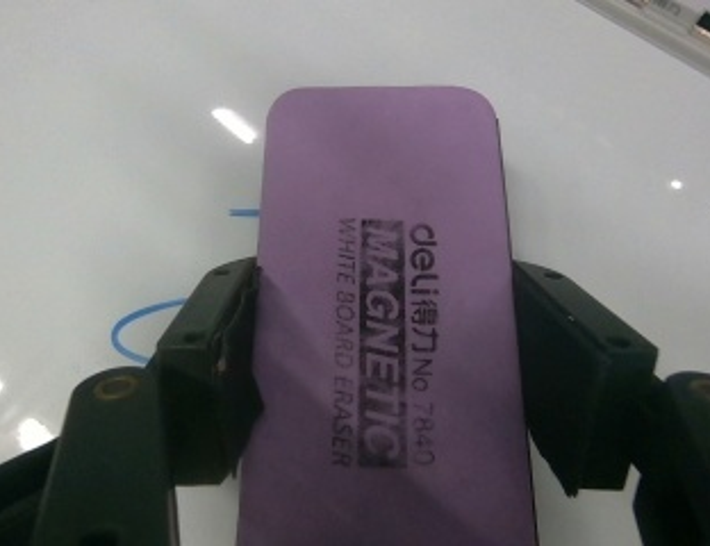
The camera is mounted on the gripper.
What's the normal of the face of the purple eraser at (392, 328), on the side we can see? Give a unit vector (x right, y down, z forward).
[0.00, -0.25, -0.97]
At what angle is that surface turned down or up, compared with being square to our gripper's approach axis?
33 degrees up.
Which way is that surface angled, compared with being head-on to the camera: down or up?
Up.
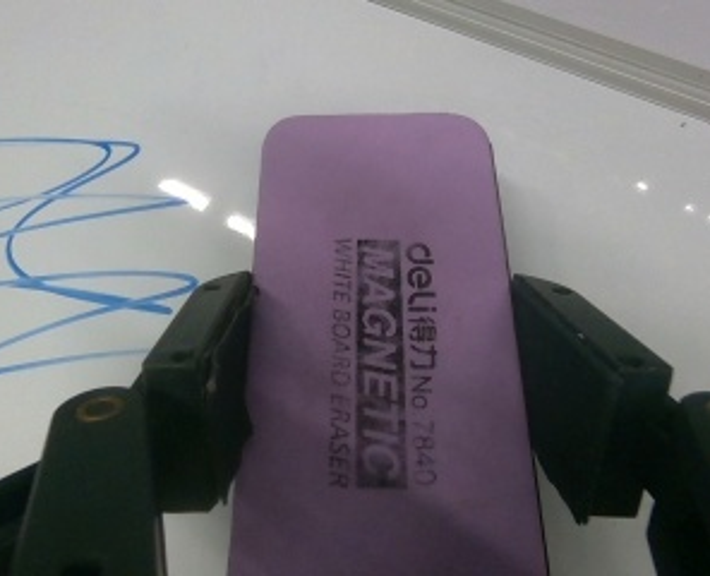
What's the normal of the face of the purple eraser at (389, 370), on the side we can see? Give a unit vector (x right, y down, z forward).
[0.00, -0.36, -0.93]
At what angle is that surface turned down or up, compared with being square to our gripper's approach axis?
39 degrees up.
